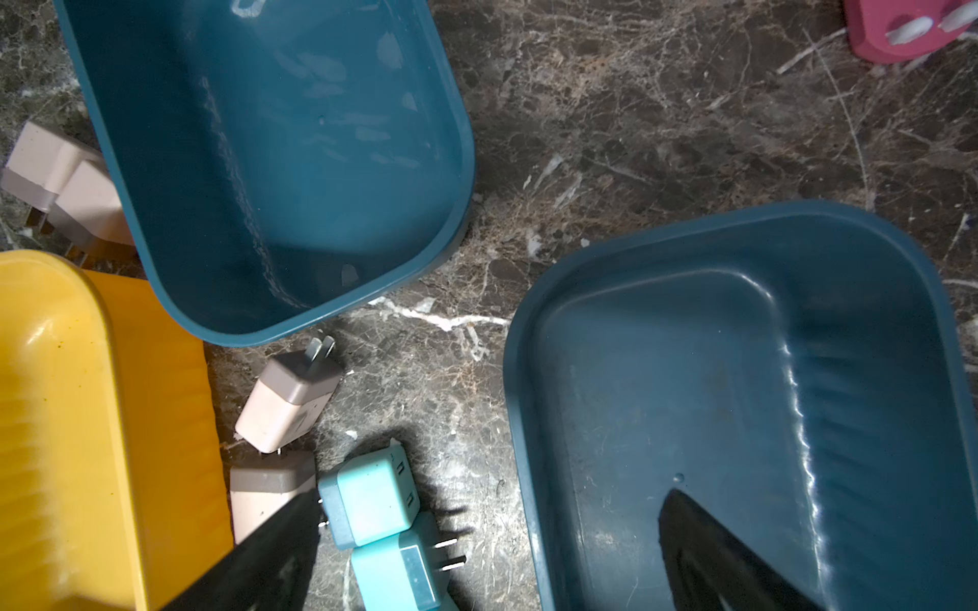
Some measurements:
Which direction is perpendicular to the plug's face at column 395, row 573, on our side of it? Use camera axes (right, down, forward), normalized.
x=-0.10, y=-0.01, z=-1.00
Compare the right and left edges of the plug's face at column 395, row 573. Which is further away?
left
